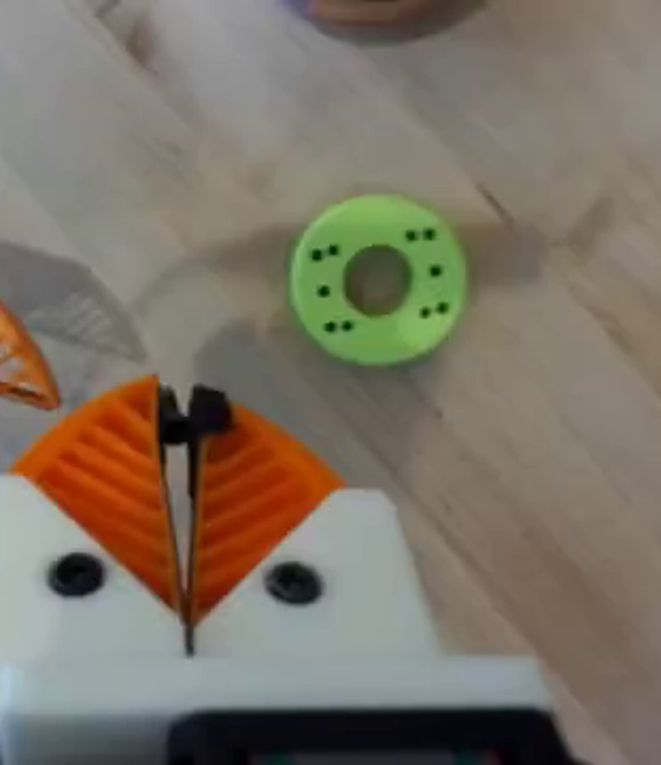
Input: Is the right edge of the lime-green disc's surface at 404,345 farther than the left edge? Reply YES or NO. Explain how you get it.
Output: Normal (right, down, forward): (0.10, 0.17, -0.98)
Result: YES
